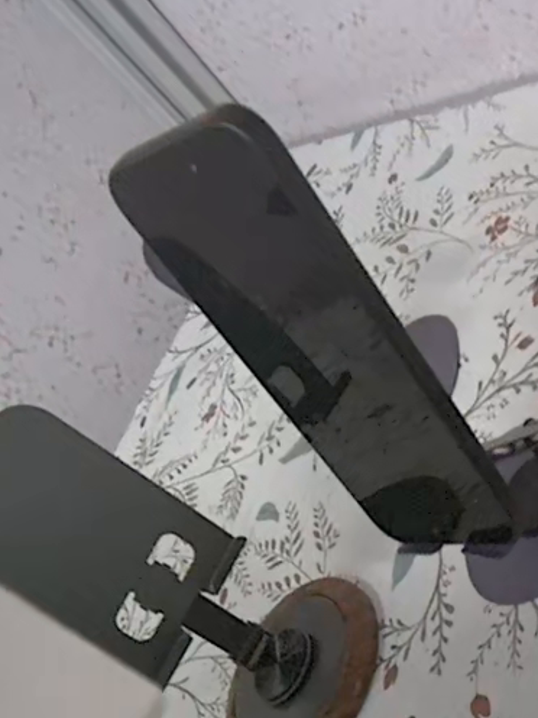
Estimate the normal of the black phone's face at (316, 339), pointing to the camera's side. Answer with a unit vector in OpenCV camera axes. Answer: x=-0.52, y=0.69, z=-0.51
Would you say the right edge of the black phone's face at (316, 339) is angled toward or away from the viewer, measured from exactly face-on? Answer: toward
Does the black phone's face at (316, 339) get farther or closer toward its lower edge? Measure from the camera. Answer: farther
